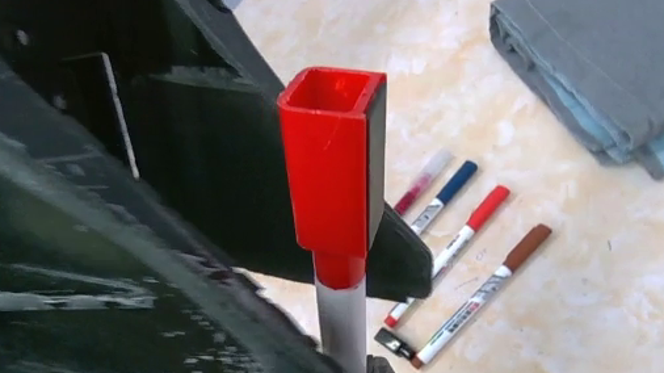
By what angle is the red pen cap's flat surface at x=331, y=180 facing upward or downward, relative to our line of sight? 37° downward
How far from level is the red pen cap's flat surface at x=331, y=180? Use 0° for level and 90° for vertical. 72°
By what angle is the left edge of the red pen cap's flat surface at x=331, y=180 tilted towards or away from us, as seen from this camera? 9° away from us
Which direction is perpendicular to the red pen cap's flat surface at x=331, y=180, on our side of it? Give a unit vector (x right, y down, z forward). [-0.12, 0.61, -0.78]
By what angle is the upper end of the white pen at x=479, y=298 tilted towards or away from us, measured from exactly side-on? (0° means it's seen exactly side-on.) 6° away from us
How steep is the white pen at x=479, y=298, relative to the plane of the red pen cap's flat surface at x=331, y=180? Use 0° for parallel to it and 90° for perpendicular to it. 36°
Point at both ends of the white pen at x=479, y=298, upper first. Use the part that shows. x=547, y=226 and x=415, y=367
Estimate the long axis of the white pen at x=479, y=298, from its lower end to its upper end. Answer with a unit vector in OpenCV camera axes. [0.68, -0.73, 0.07]
